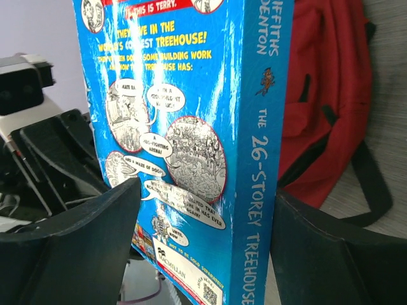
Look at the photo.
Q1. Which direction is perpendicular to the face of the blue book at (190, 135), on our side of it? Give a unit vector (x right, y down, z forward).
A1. (-0.68, 0.23, -0.70)

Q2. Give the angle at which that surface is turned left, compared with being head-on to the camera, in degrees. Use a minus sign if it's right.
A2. 47

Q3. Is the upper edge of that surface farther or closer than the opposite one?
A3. Closer

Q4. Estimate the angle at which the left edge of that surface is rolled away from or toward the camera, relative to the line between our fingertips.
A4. Away by 43 degrees

